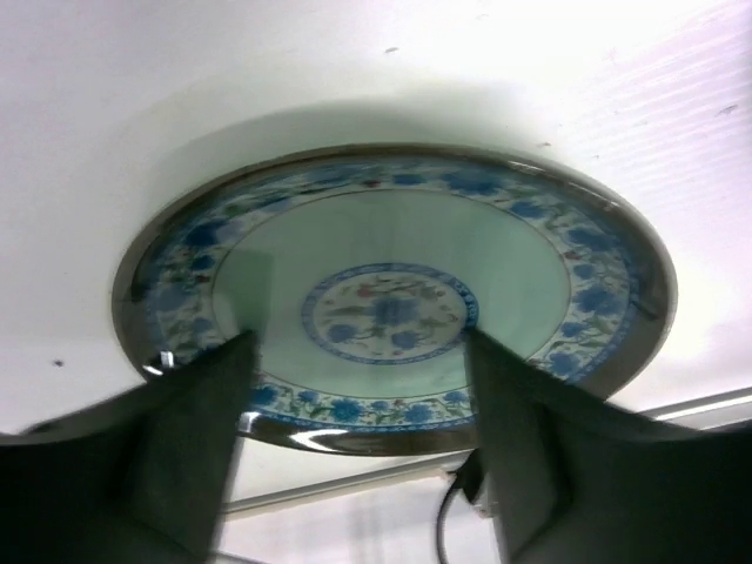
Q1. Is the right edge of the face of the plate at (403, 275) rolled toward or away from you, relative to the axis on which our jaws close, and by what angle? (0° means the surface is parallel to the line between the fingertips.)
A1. 2° away from me

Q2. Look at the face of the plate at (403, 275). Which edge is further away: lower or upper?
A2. the lower edge

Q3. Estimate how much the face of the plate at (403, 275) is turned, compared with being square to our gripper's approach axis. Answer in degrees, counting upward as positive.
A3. 3

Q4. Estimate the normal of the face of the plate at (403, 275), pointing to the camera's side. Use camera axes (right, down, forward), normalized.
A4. [0.04, 0.72, -0.69]

